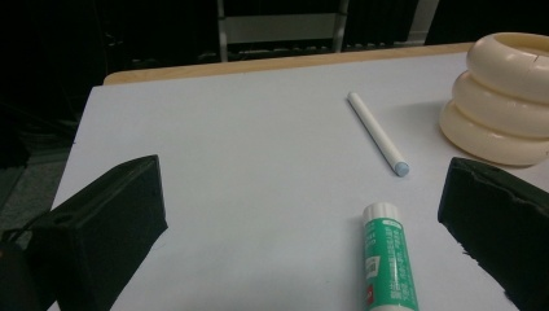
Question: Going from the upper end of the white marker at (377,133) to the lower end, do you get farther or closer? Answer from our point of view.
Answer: closer

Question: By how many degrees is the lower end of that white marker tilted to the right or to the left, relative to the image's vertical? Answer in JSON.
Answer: {"direction": "right", "degrees": 34}

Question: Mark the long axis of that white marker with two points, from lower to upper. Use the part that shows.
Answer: (405,175) and (350,92)

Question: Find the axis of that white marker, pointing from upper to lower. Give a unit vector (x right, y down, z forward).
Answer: (0.10, 0.63, -0.77)

